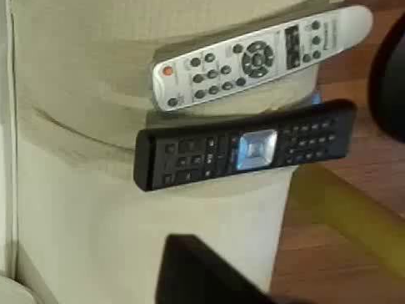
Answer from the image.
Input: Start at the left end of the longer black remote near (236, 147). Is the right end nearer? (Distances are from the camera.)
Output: no
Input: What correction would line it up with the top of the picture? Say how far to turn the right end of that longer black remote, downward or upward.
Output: turn it 9 degrees down
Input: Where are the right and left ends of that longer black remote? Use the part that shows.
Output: (359, 126) and (131, 164)
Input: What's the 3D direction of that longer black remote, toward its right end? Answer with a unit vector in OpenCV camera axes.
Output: x=0.81, y=-0.14, z=0.58
